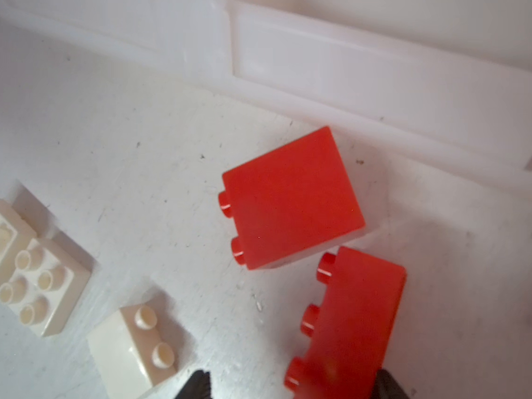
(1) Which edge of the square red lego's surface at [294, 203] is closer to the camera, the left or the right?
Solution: right
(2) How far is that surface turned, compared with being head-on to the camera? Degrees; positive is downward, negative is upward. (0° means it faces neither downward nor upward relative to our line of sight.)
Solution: -11
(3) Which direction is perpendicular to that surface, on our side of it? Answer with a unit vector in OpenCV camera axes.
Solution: x=-0.31, y=-0.19, z=-0.93
